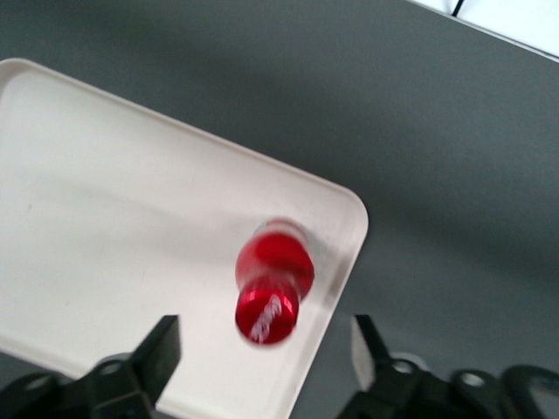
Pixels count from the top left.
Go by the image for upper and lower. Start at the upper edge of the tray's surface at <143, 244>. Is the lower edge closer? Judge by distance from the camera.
No.
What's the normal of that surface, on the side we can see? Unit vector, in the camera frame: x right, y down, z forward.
x=0.01, y=0.08, z=-1.00
